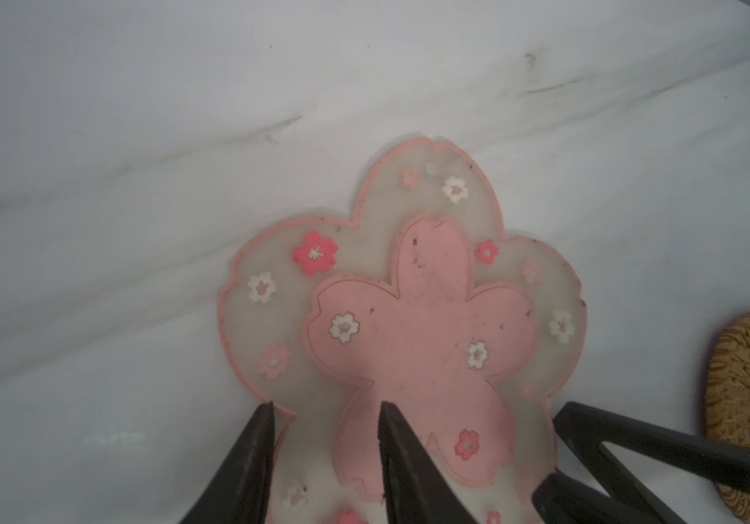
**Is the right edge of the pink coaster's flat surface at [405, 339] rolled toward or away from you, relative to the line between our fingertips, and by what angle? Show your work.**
Normal (right, down, forward): [0.38, -0.05, -0.92]
Line between the fingertips: [0.99, -0.01, 0.15]
Result: 14 degrees away

